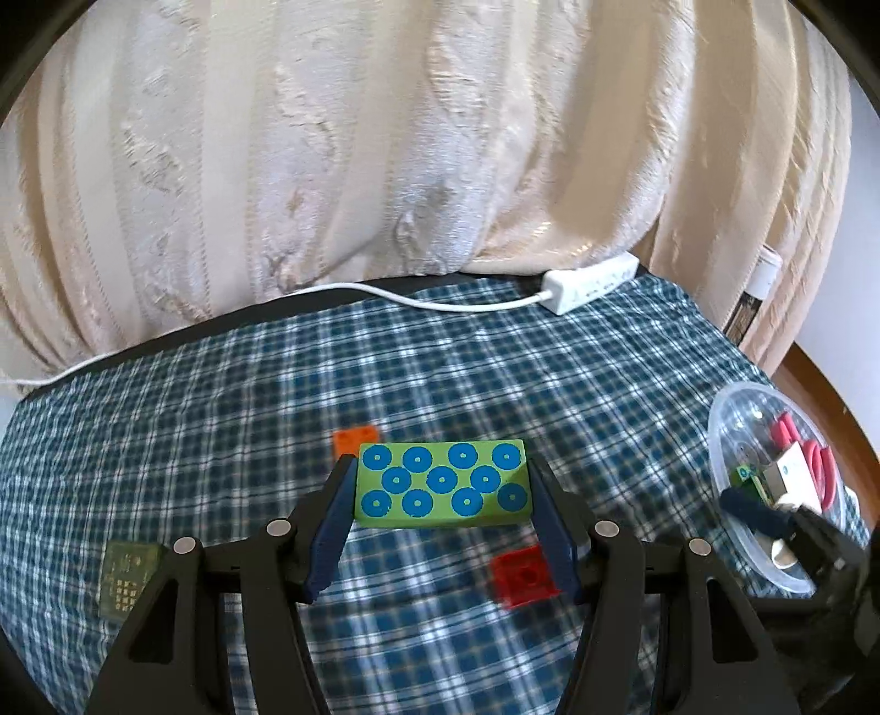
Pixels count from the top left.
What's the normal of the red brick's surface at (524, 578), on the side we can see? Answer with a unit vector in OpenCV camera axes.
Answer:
(-0.06, -0.70, -0.71)
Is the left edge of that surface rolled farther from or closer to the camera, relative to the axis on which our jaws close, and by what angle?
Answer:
Farther by 4 degrees
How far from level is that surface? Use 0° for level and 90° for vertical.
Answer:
5 degrees
